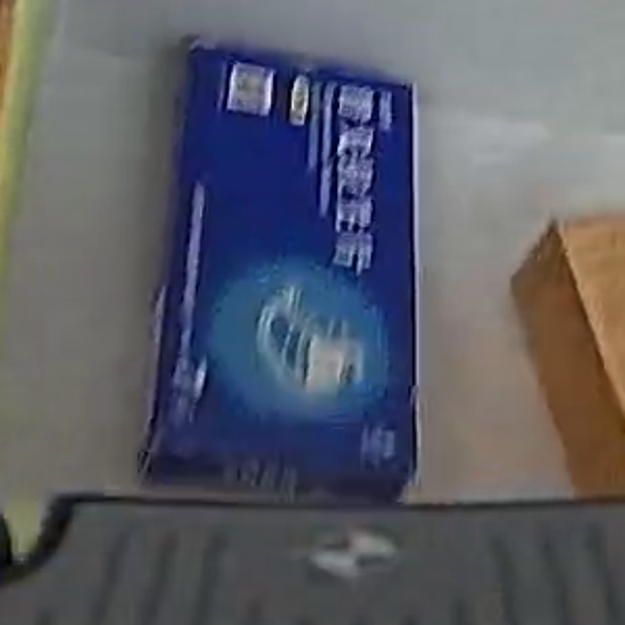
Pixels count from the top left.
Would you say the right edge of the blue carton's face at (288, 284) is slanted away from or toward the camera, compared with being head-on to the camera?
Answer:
away from the camera
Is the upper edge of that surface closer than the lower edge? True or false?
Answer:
false
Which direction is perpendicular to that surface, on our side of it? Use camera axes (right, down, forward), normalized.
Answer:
x=0.29, y=-0.44, z=-0.85
